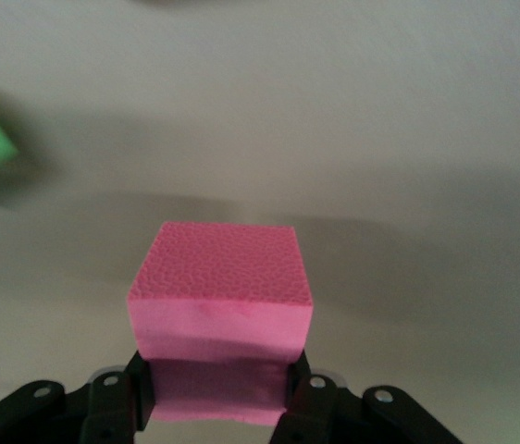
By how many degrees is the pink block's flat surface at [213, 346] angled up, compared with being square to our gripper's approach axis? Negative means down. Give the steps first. Normal (right, down, forward): x=0.02, y=0.42, z=-0.91
Fingers: x=-0.04, y=-0.08, z=1.00
Result: -20
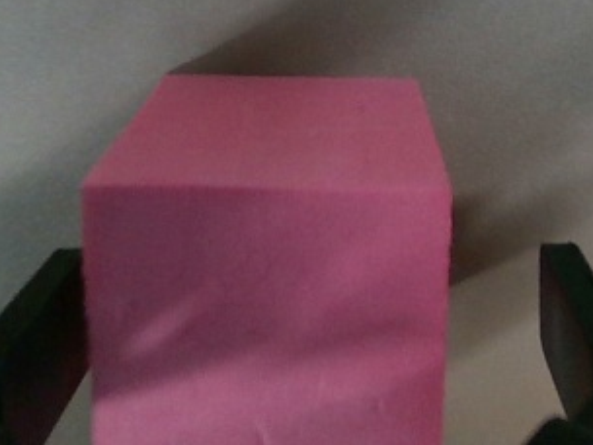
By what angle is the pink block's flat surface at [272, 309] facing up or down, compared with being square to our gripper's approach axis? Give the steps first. Normal (right, down, forward): x=-0.04, y=0.45, z=-0.89
Fingers: x=0.08, y=-0.41, z=0.91
Result: 3 degrees down
